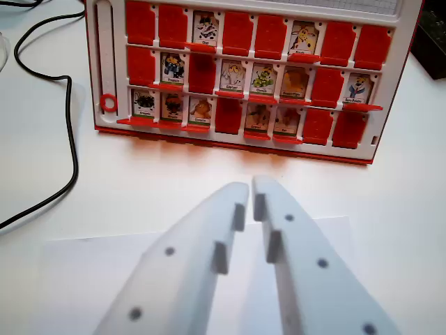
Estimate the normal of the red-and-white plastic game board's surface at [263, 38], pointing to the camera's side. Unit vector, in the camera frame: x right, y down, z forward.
[-0.12, 0.39, -0.91]
